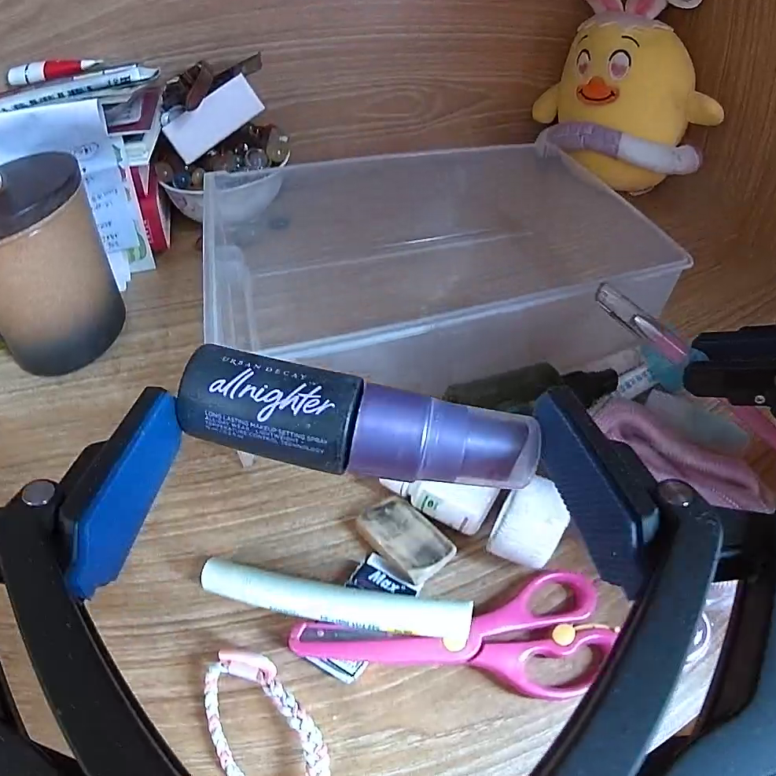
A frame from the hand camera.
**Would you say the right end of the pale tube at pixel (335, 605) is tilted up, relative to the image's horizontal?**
no

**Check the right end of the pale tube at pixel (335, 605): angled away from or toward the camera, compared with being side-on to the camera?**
toward

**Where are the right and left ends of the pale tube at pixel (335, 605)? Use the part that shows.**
(471, 621) and (201, 572)

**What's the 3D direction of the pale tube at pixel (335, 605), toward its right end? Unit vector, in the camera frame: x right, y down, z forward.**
[0.98, 0.07, -0.16]

